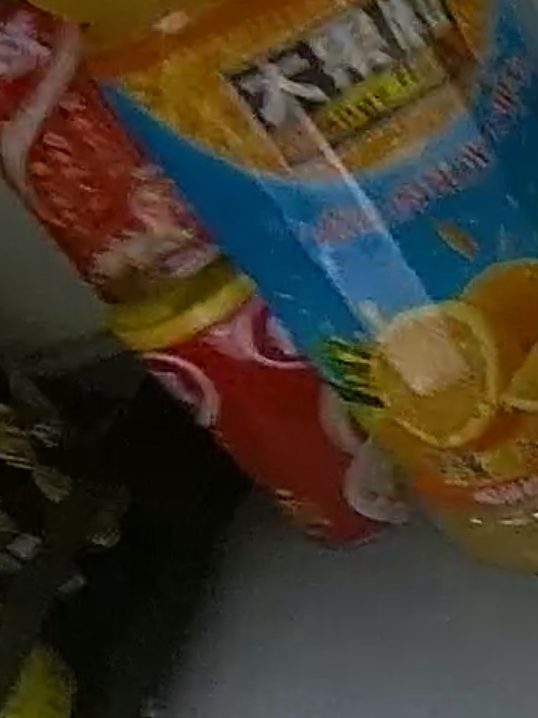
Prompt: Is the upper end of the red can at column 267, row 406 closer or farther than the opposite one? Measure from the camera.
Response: Closer.

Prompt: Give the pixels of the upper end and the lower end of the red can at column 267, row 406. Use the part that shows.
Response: column 154, row 275 and column 382, row 538

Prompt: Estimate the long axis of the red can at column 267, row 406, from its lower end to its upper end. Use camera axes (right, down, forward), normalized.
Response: x=-0.57, y=-0.69, z=-0.44

